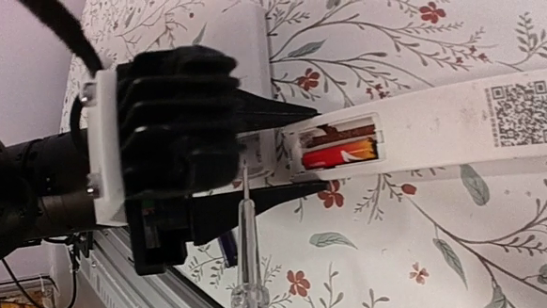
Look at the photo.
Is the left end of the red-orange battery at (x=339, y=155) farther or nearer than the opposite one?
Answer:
Farther
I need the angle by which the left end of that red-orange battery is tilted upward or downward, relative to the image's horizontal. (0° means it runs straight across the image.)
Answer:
Down by 11°
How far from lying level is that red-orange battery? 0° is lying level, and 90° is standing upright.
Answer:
5°
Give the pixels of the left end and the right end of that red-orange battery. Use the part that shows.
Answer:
(x=302, y=163) and (x=376, y=148)
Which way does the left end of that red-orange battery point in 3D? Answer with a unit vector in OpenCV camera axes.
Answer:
(-0.72, 0.20, 0.66)
